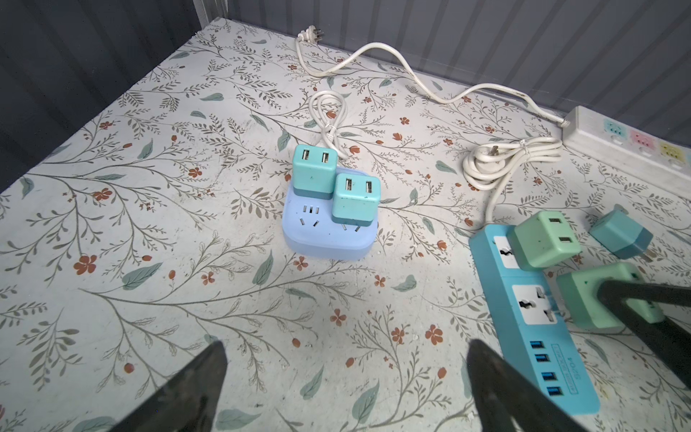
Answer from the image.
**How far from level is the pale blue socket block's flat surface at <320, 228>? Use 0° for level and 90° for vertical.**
3°

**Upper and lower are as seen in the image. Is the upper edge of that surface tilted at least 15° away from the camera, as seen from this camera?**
yes

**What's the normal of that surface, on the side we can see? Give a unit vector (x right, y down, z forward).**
[0.12, -0.48, -0.87]

